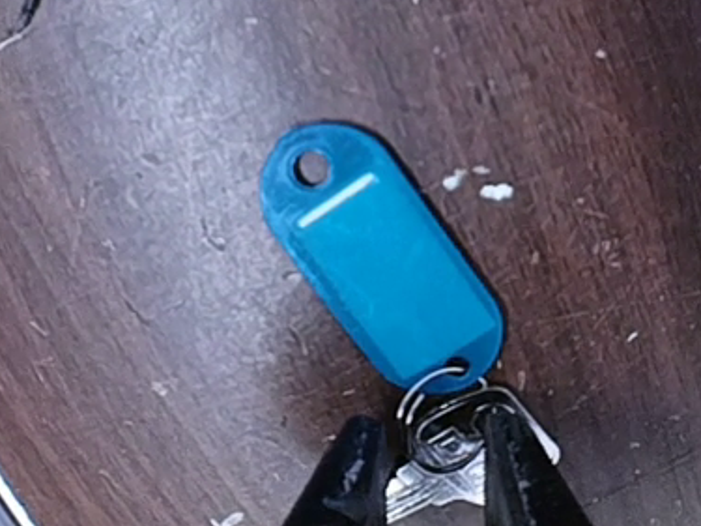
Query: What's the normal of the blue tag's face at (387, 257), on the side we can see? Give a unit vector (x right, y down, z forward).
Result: [-0.13, 0.29, -0.95]
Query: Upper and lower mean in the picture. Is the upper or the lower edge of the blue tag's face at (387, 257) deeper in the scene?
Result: the lower edge
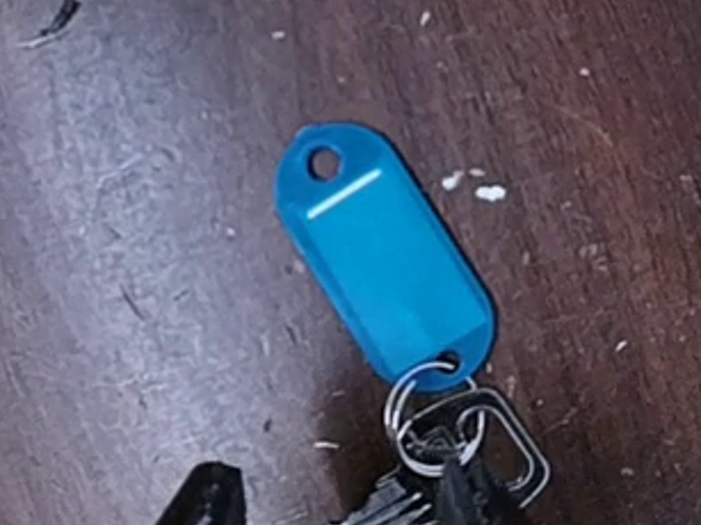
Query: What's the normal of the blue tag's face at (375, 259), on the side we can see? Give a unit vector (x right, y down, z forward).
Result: [-0.11, 0.03, -0.99]
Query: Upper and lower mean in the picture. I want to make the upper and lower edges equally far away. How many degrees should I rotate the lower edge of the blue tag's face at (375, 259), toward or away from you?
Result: turn it toward me by 2°
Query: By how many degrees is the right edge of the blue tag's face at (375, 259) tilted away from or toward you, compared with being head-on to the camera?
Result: toward me by 5°
